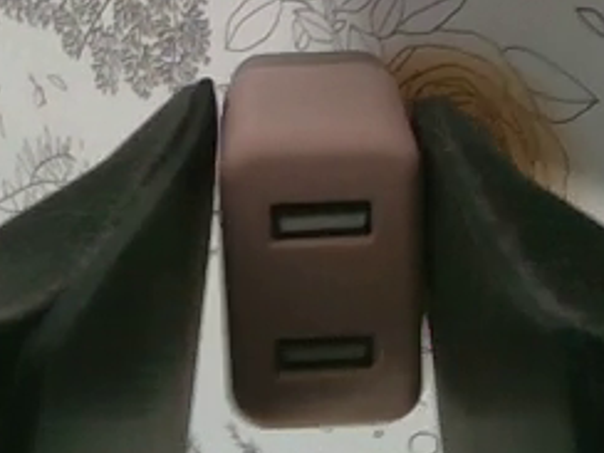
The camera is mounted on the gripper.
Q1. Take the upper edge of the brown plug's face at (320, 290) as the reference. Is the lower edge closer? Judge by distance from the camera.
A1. No.

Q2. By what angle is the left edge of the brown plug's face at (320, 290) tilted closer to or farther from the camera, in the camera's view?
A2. 1 degree closer to the camera.

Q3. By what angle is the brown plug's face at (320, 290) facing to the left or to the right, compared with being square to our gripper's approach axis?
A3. 2 degrees to the right.

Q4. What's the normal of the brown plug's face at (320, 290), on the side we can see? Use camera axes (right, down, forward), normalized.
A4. (0.00, 0.43, -0.90)

